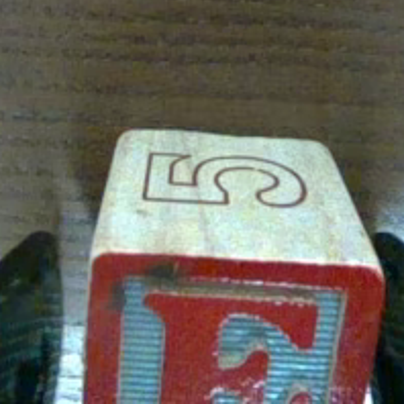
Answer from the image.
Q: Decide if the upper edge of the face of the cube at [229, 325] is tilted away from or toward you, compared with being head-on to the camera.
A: Toward.
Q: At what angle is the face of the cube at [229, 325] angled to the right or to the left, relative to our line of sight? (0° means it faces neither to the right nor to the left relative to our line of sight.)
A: Right by 5 degrees.
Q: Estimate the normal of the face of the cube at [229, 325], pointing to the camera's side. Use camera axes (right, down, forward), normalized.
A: (0.03, 0.46, -0.89)
